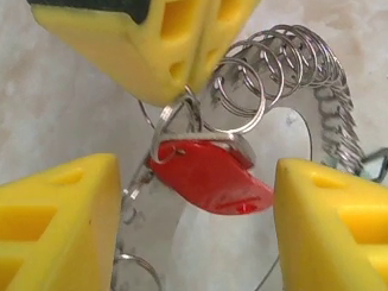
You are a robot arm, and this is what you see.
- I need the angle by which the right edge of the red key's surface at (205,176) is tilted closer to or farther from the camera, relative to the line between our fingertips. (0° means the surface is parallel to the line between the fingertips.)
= closer by 4°
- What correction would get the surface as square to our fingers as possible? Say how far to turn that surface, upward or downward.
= 0°
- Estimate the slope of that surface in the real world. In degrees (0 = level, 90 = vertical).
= 62°
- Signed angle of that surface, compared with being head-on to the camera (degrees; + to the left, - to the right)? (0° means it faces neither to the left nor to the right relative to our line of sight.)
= 4
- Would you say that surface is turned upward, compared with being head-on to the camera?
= no
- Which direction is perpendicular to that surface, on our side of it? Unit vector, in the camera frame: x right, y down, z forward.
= x=-0.07, y=0.67, z=-0.74
